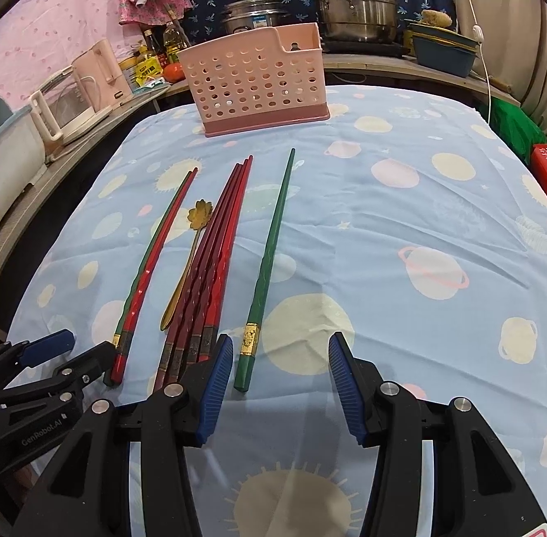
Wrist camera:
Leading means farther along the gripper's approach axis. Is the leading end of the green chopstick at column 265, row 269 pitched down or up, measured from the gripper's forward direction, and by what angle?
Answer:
42° up
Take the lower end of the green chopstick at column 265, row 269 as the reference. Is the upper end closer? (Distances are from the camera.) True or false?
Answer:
False
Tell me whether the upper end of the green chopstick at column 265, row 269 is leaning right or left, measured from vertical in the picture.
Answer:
Right
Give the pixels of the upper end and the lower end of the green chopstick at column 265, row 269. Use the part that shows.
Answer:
column 293, row 148 and column 240, row 391
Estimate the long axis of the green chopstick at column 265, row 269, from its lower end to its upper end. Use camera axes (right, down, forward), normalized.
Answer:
x=0.16, y=-0.81, z=0.56
